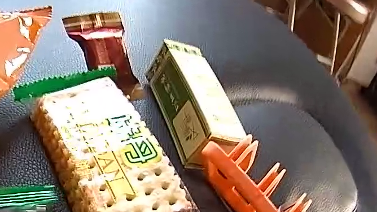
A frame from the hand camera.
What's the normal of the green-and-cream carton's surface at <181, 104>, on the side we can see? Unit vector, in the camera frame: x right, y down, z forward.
[-0.77, -0.11, -0.63]
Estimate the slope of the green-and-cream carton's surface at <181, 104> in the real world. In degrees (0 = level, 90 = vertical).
80 degrees.
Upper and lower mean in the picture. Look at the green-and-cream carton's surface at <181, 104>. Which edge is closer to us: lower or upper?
Lower.
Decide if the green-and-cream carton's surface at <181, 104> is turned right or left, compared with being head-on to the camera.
Left.
